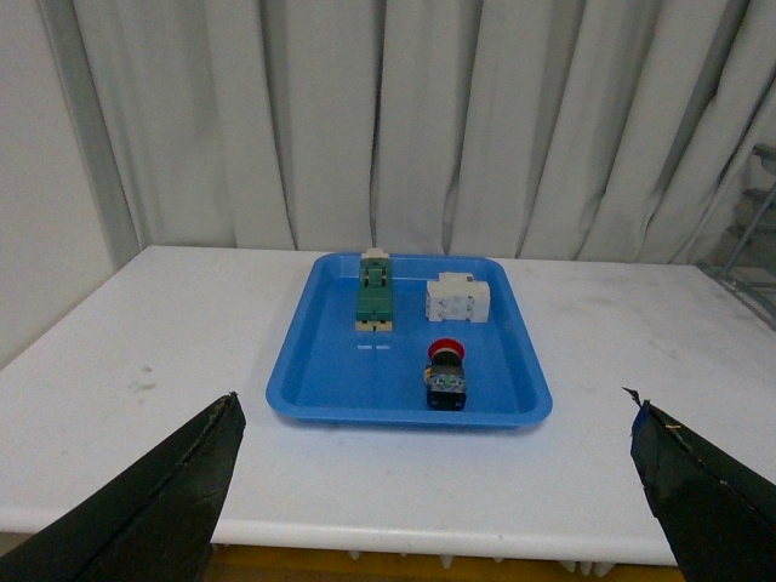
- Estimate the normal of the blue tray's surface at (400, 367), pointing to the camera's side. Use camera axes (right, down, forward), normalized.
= x=0.01, y=-0.86, z=-0.50
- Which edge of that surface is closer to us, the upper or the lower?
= lower
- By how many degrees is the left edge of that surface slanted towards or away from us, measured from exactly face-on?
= towards by 2 deg
